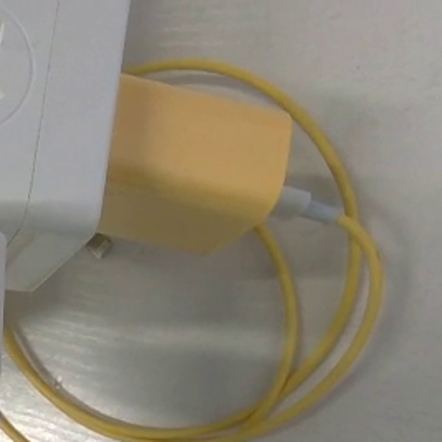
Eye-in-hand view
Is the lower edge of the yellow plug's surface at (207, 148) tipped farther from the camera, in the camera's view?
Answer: No.
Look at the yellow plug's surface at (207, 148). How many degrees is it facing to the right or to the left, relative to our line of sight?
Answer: Right by 30°.
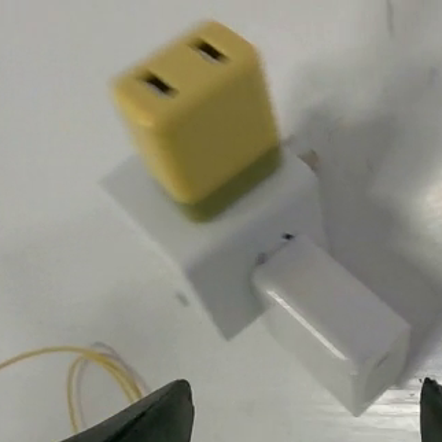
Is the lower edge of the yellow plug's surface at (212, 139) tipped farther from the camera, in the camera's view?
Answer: Yes.
